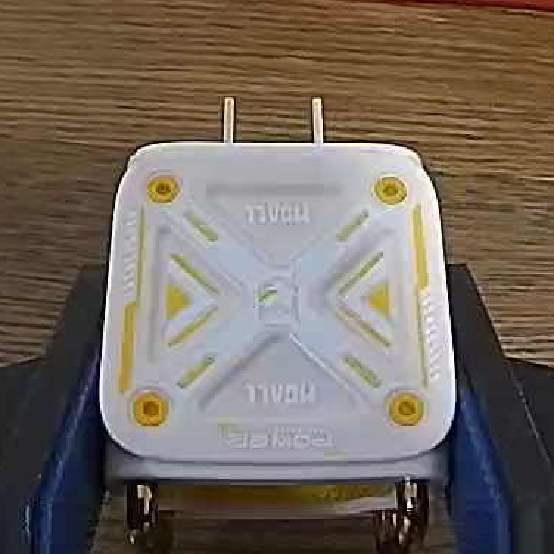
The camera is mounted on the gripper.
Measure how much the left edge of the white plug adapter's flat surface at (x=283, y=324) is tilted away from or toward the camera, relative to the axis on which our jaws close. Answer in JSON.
{"direction": "toward", "degrees": 1}
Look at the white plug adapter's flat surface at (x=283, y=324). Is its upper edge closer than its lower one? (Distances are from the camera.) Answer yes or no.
No.
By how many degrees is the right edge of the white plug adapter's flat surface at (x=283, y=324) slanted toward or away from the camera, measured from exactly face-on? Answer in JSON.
{"direction": "away", "degrees": 3}
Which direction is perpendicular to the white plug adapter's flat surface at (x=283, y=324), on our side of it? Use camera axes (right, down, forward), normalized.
(0.04, -0.37, -0.93)
